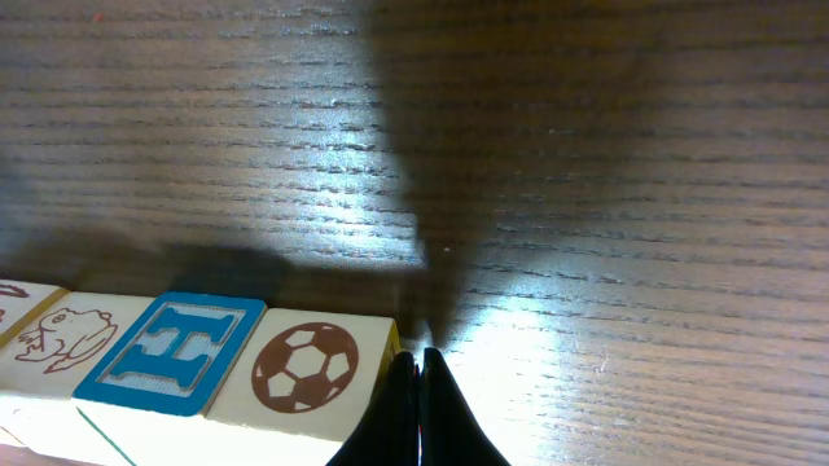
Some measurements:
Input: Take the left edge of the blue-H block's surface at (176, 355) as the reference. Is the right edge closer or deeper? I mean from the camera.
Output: Closer
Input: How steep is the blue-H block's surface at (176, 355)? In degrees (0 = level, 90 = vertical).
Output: 84°
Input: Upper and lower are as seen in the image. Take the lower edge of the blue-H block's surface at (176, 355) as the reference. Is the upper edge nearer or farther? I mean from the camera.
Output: Farther
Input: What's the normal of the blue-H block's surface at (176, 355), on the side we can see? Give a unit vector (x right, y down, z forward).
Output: (-0.08, -0.73, -0.68)
